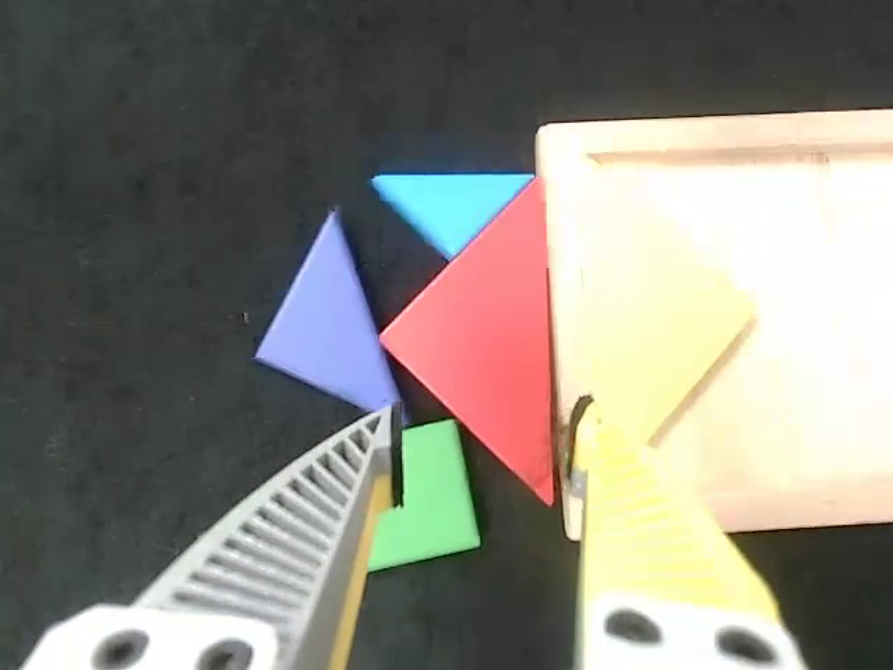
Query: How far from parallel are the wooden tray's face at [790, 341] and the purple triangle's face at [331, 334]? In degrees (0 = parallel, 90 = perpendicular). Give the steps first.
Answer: Normal (right, down, forward): x=0.05, y=-0.08, z=-1.00
Other normal: x=0.04, y=-0.11, z=-0.99
Result: 1°
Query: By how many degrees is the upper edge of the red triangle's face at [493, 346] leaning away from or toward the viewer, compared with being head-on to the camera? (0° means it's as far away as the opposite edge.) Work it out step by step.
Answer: Normal (right, down, forward): x=0.04, y=-0.11, z=-0.99
Result: 5° away
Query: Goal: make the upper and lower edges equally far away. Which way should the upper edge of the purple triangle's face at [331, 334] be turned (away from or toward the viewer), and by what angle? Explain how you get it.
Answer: Normal (right, down, forward): x=0.04, y=-0.11, z=-0.99
Result: turn it 6° toward the viewer
